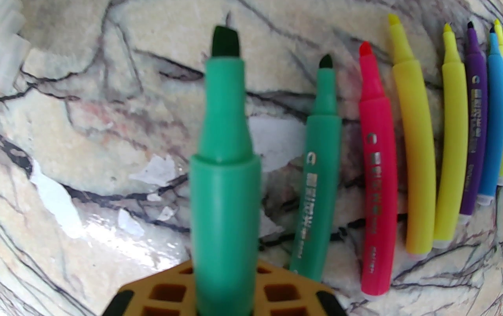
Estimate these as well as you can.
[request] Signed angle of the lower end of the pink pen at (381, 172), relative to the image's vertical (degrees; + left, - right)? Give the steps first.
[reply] Ends: lower (371, 300); upper (363, 42)
Result: -2
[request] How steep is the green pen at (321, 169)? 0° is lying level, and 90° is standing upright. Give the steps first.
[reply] Ends: upper (326, 54); lower (302, 279)
Axis, lower to upper (right, down, forward): (0.09, -1.00, -0.03)
Up: (0.02, 0.06, -1.00)
Result: 1 degree
